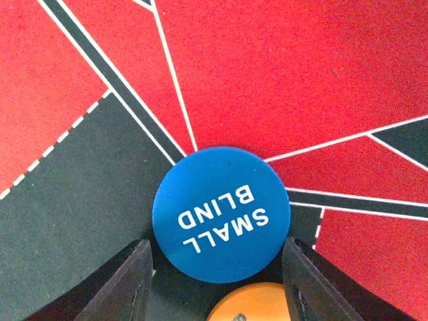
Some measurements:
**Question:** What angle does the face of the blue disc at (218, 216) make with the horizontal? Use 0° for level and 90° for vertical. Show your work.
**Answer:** Normal (right, down, forward): x=0.03, y=0.09, z=-1.00
Up: x=0.01, y=0.10, z=-0.99
Result: 1°

